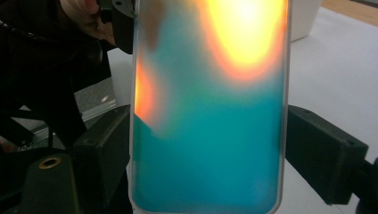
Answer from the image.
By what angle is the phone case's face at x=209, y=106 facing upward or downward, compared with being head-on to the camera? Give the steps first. Normal (right, down, forward): (-0.03, -0.04, -1.00)
Result: 2° up
